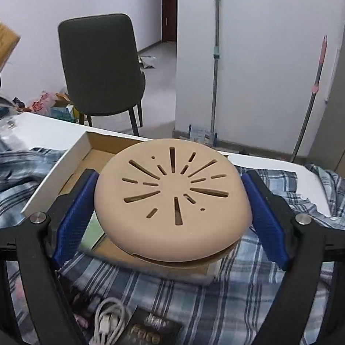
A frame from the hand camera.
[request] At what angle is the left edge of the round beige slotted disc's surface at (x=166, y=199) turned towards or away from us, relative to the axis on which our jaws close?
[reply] 1 deg away
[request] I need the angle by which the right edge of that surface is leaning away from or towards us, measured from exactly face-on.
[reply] 2 deg towards
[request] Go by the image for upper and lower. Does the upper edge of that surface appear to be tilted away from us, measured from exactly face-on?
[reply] yes
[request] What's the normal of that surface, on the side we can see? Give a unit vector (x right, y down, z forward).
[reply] x=-0.01, y=-0.75, z=-0.66
